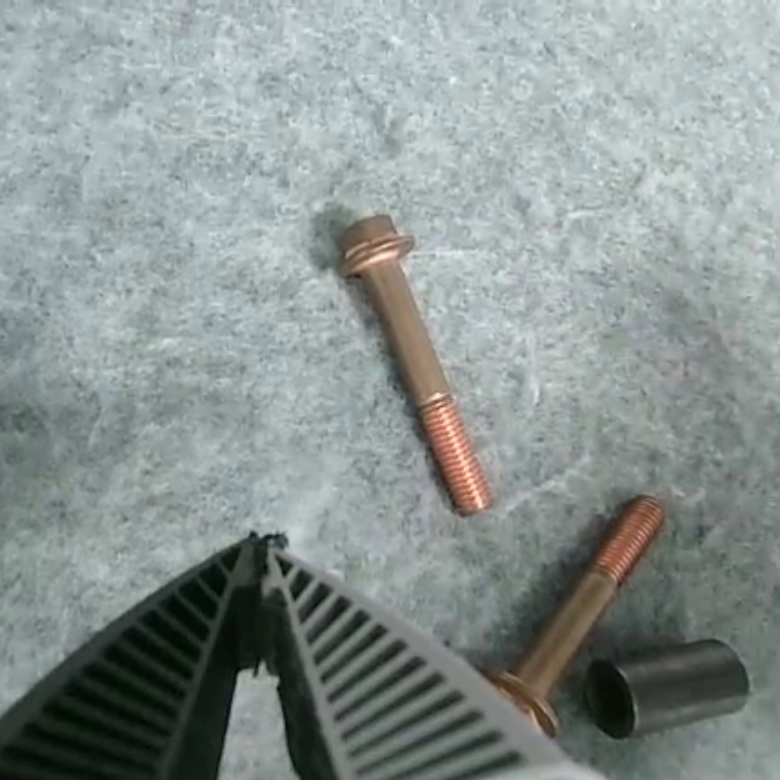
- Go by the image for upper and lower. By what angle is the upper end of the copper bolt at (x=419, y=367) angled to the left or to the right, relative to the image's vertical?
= To the left by 22°
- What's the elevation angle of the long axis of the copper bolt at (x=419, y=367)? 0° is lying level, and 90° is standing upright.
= 4°
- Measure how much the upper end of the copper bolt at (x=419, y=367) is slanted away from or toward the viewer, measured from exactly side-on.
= Away from the viewer by 5°
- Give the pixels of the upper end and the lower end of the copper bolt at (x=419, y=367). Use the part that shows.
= (x=360, y=220) and (x=478, y=511)
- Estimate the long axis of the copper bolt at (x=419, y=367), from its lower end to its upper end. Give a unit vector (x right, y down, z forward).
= (-0.37, -0.92, 0.07)
